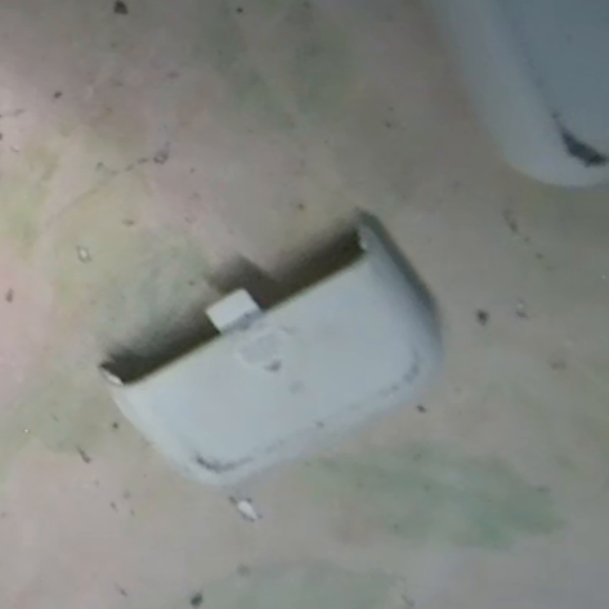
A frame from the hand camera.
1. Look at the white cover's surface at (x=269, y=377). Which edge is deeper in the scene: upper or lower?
lower
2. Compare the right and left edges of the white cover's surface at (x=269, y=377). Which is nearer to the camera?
left
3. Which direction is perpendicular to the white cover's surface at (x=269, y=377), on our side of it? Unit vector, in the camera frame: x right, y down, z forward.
[0.40, 0.48, -0.78]
